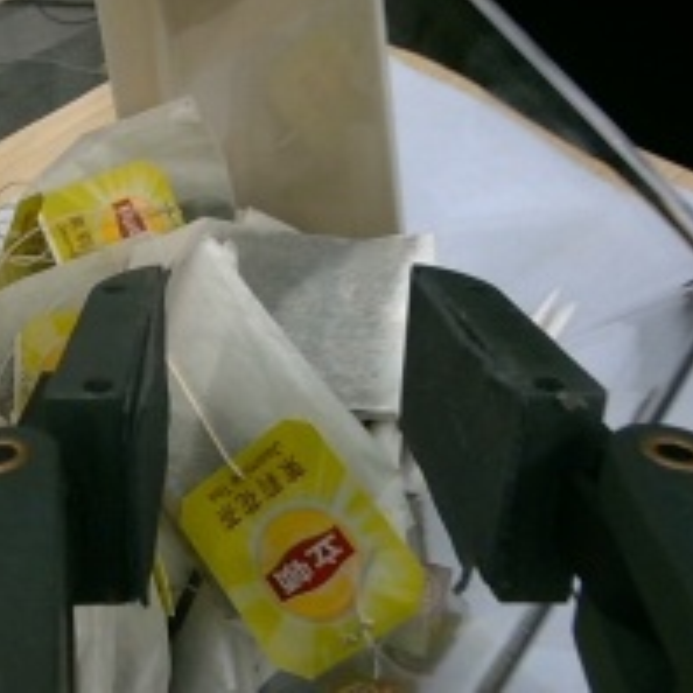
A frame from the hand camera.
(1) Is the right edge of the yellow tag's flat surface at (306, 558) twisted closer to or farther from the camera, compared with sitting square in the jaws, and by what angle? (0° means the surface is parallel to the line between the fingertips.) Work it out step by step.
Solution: Normal (right, down, forward): (-0.21, 0.10, -0.97)
Line between the fingertips: (0.99, 0.00, 0.15)
Result: 21 degrees closer to the camera
